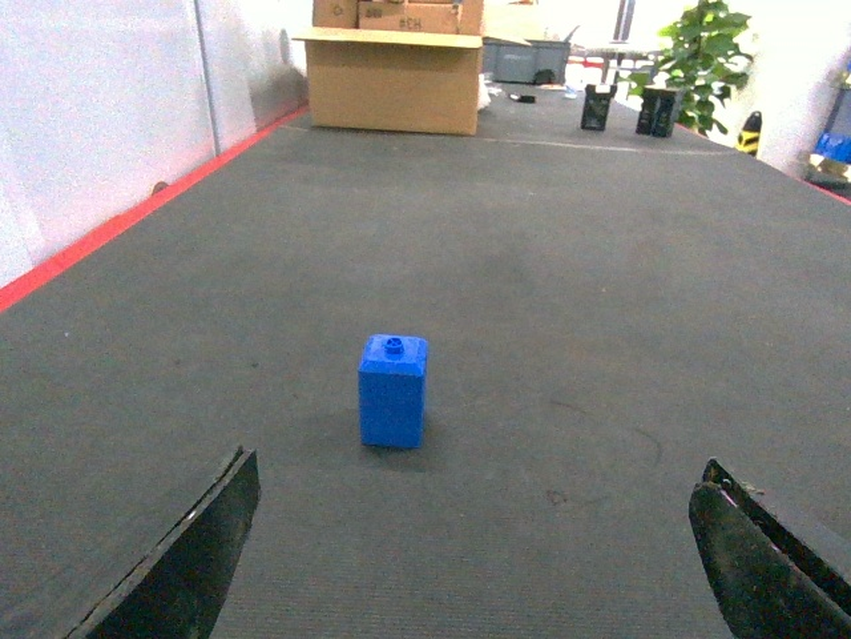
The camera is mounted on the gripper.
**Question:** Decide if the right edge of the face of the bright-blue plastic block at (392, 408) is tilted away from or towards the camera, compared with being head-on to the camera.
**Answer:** Towards

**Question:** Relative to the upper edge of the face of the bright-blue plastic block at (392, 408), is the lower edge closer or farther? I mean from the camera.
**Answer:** Farther

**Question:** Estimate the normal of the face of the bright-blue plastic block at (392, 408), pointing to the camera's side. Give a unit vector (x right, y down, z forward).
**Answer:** (-0.09, 0.49, -0.87)

